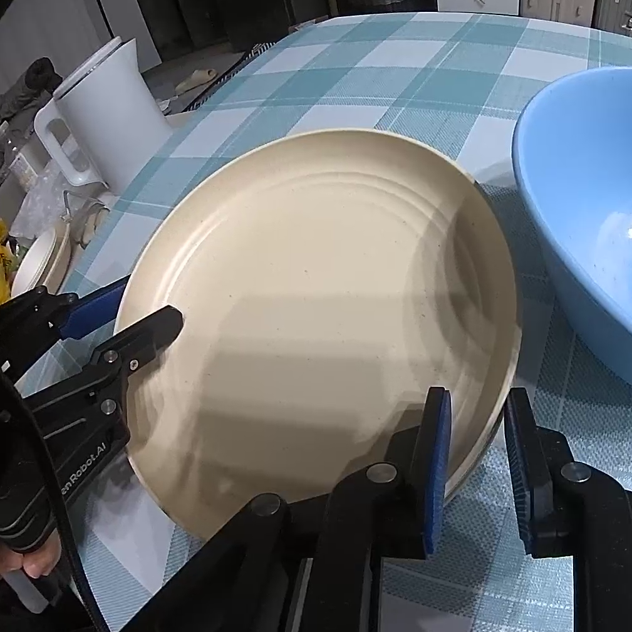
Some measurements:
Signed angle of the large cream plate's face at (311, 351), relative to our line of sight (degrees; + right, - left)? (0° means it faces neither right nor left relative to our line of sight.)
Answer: -26
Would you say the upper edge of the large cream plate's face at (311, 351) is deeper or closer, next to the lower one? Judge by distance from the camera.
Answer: Deeper
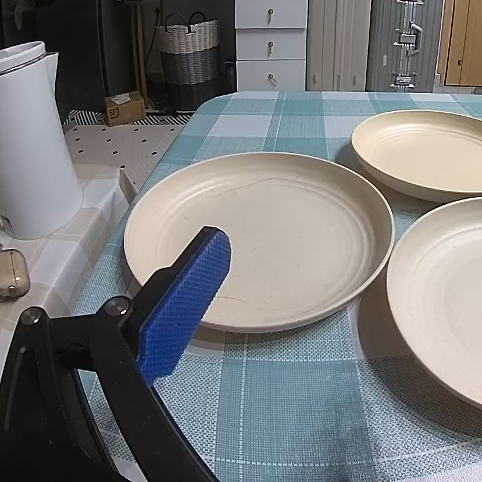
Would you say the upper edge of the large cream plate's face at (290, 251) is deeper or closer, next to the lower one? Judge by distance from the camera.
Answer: Deeper
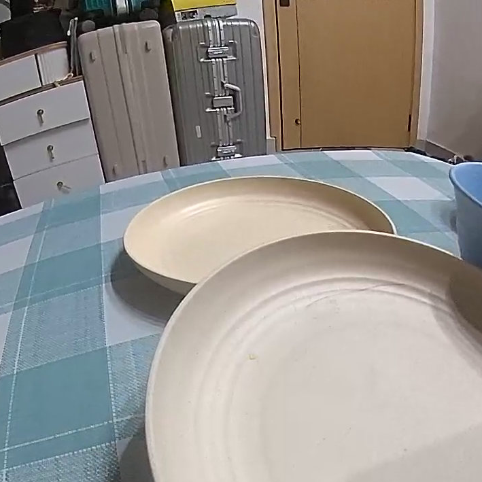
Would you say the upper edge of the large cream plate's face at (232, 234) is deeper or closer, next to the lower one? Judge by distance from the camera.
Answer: Deeper
